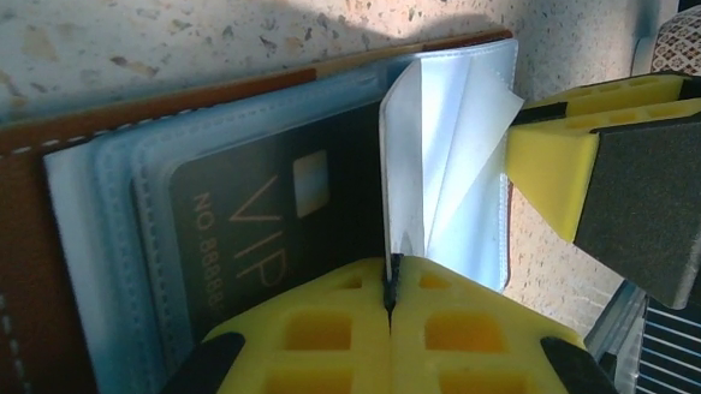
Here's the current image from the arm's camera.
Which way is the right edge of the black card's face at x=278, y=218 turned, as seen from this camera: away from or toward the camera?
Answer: away from the camera
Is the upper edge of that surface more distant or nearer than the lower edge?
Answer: nearer
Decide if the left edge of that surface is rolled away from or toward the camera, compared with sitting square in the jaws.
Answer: toward the camera
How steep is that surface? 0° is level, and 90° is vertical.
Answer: 0°
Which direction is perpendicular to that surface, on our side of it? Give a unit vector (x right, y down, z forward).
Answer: [0.73, 0.23, -0.64]
